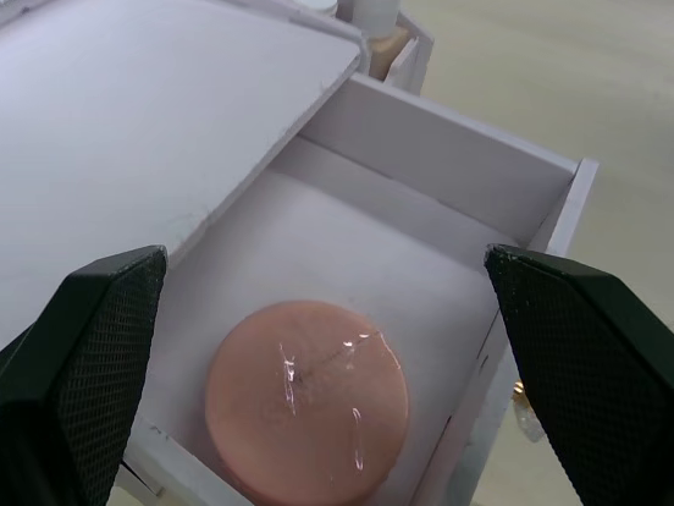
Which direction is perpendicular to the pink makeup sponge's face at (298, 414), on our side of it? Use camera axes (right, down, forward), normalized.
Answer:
[0.10, -0.57, -0.81]
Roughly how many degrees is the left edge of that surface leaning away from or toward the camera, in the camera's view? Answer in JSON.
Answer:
{"direction": "toward", "degrees": 3}
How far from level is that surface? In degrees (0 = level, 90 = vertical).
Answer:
1 deg
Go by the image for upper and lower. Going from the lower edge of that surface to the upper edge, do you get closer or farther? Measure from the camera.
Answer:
farther
